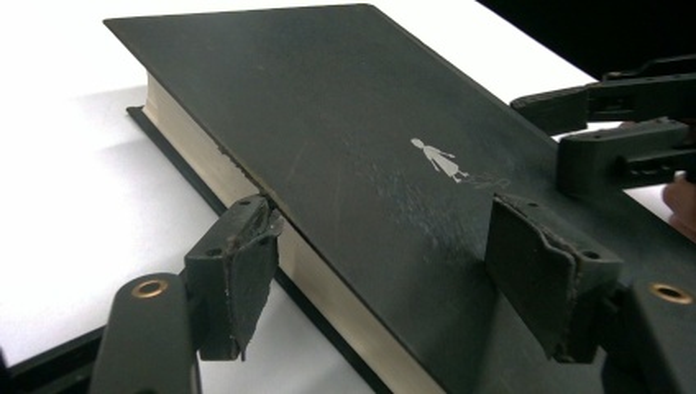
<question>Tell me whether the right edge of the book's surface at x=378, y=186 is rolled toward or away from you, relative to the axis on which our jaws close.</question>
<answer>Away from me</answer>
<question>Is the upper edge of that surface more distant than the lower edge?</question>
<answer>Yes</answer>
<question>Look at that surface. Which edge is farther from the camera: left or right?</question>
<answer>The right edge</answer>
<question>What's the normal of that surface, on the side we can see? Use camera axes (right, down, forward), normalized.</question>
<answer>[0.28, -0.61, -0.74]</answer>
